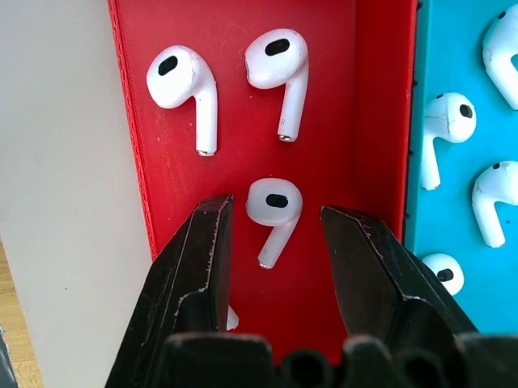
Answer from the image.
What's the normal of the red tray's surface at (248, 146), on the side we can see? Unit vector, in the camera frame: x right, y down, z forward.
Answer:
x=0.07, y=0.27, z=-0.96
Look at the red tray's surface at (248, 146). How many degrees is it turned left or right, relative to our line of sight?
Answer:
2 degrees right
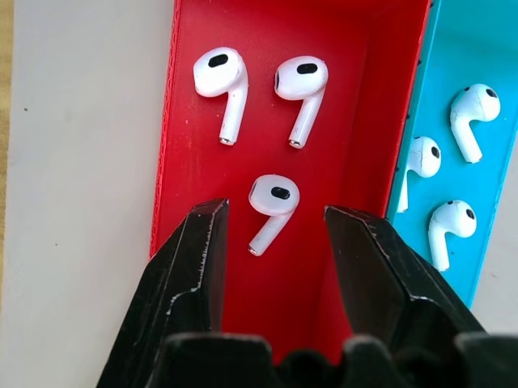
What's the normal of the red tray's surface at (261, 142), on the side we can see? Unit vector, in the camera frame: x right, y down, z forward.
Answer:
x=0.16, y=0.17, z=-0.97
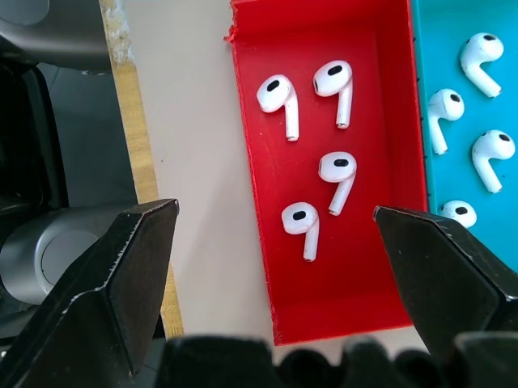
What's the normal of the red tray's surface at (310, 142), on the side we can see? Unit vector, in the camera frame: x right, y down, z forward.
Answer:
x=0.02, y=0.10, z=-0.99
